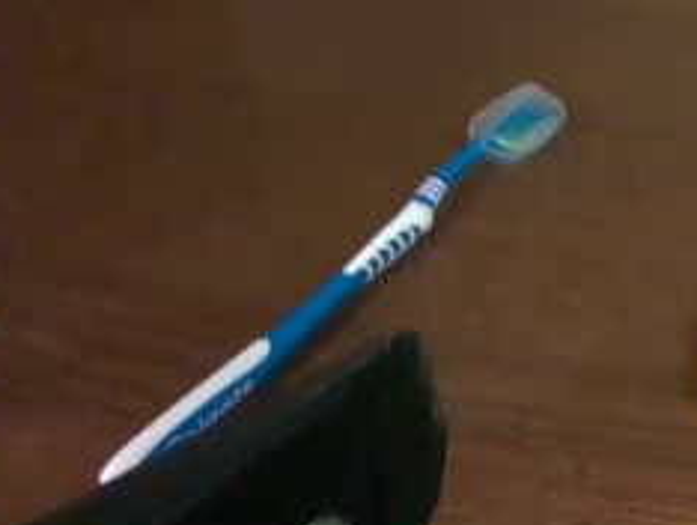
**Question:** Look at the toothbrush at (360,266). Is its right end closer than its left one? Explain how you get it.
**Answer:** Ends: right (548,90); left (115,493)
Axis, left to right (right, down, forward): x=0.61, y=-0.62, z=0.49
Result: No.

